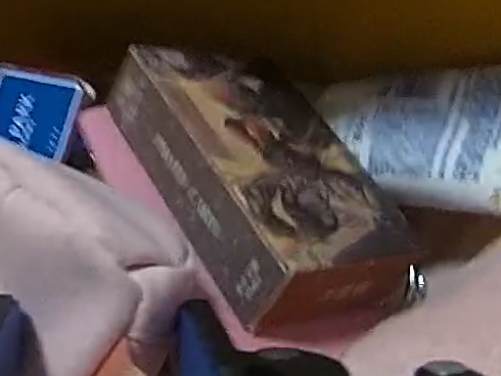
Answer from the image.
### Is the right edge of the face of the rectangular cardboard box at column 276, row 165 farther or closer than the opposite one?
farther

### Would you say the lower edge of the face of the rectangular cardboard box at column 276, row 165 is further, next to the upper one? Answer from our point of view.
no

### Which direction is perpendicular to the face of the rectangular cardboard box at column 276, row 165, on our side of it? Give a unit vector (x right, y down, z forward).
[0.38, -0.72, -0.58]

